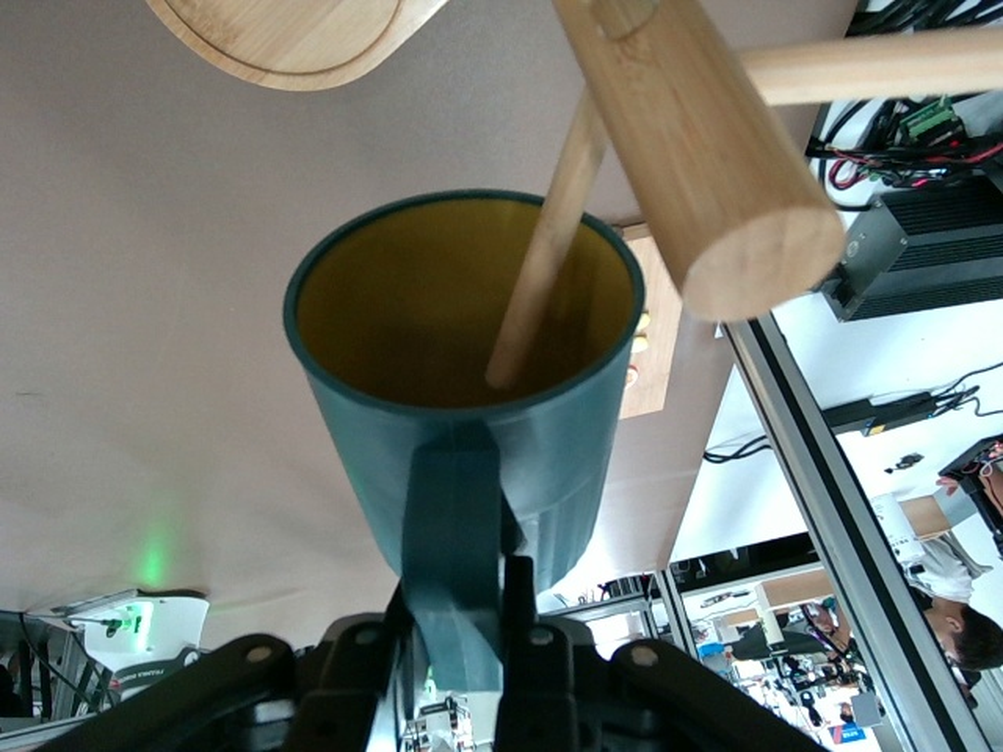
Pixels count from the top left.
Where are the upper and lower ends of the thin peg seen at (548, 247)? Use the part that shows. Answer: (604, 90) and (496, 389)
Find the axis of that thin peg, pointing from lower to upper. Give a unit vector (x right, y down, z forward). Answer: x=0.24, y=-0.66, z=-0.71
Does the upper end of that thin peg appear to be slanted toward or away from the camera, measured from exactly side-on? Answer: Toward the camera.
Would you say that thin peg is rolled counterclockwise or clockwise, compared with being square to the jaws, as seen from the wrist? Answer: Clockwise.
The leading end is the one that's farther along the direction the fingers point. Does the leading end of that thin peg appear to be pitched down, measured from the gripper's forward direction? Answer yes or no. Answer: Yes.
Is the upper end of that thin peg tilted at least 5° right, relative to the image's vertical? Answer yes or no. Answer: Yes.
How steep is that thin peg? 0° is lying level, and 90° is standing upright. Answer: 8°.
